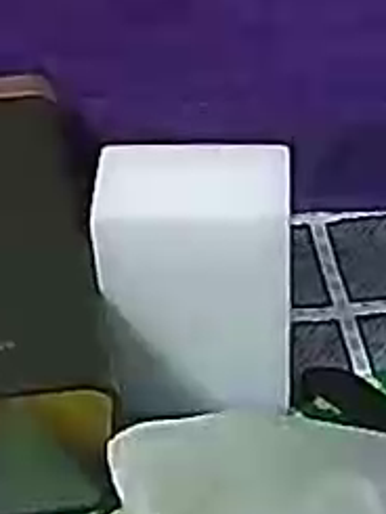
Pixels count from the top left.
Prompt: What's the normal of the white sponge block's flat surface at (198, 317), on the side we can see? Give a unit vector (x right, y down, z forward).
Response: [-0.04, 0.68, -0.74]

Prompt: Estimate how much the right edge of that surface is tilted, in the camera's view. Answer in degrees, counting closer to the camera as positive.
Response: 3

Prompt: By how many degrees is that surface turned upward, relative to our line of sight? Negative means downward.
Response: -45

